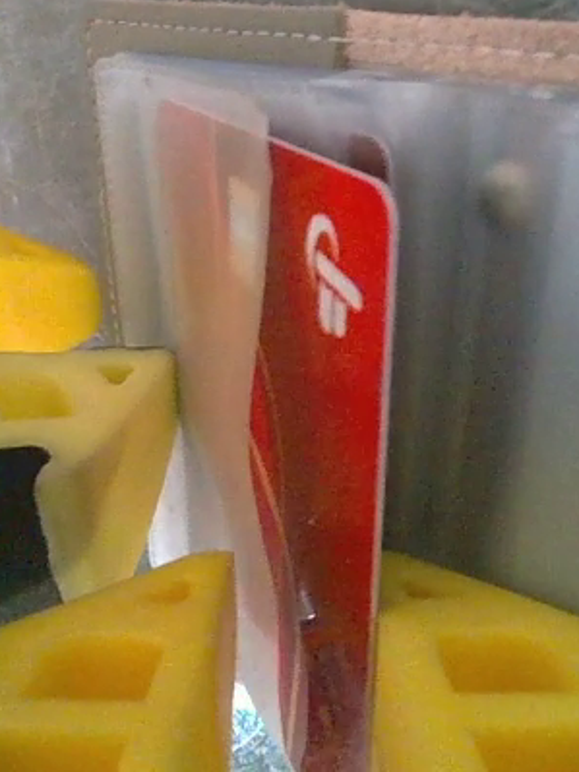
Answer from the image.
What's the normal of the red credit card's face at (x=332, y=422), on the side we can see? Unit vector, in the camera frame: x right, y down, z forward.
x=-0.86, y=0.24, z=-0.45

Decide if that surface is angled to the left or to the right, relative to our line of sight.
left

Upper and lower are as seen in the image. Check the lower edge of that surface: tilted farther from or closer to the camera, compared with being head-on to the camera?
farther

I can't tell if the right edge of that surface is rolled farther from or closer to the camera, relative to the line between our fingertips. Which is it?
closer

